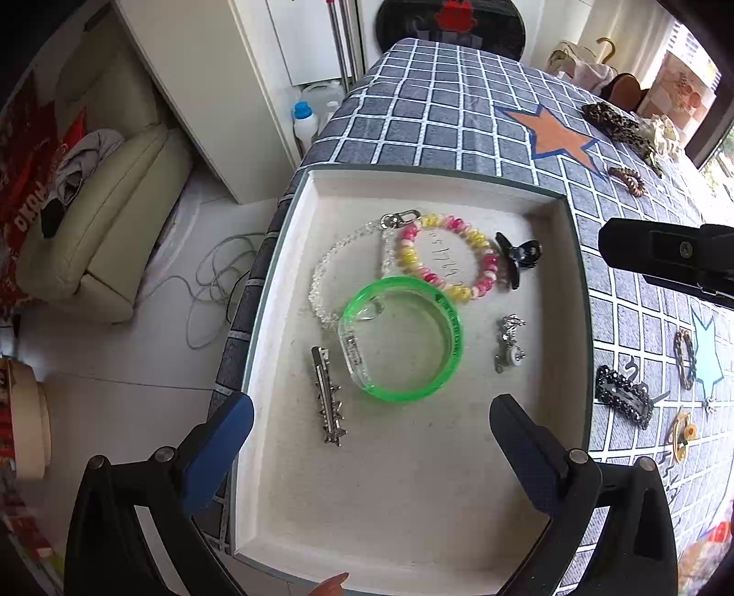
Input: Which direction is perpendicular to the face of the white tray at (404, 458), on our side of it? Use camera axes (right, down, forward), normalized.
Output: [-0.11, -0.35, -0.93]
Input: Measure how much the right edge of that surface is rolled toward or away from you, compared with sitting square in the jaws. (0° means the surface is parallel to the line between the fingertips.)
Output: toward by 6°
